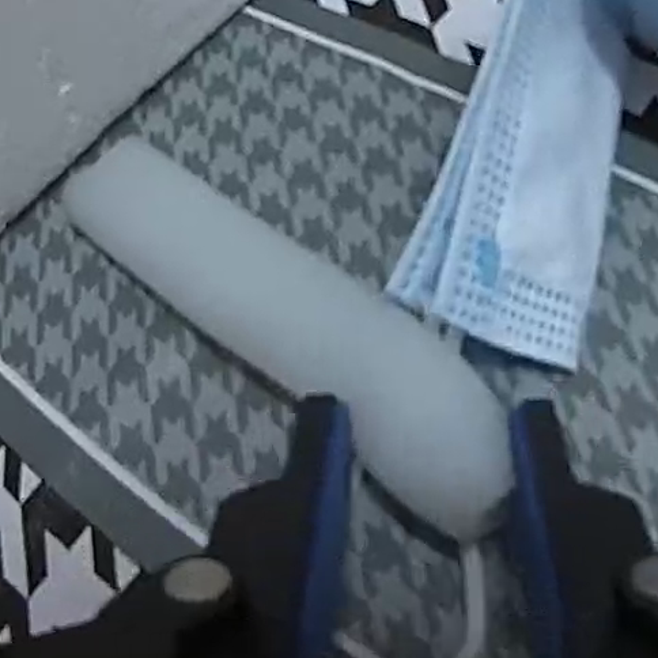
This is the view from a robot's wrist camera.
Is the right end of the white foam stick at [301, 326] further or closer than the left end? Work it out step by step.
Ends: right [523, 486]; left [87, 156]
Axis, left to right (right, down, forward): [0.71, 0.52, -0.47]
Result: closer
